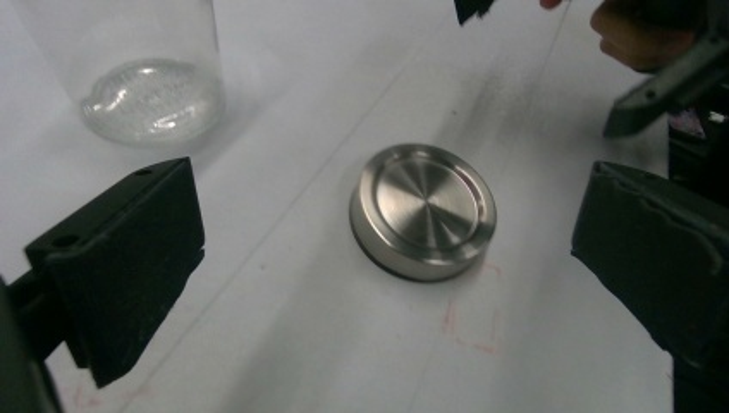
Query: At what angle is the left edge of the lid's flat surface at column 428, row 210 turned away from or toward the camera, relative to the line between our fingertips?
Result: 12° toward
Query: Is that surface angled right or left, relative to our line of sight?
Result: right
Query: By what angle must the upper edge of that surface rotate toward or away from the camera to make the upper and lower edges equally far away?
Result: turn it 34° toward the camera
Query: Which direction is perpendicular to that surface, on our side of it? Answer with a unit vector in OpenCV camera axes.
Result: [0.20, -0.53, -0.82]
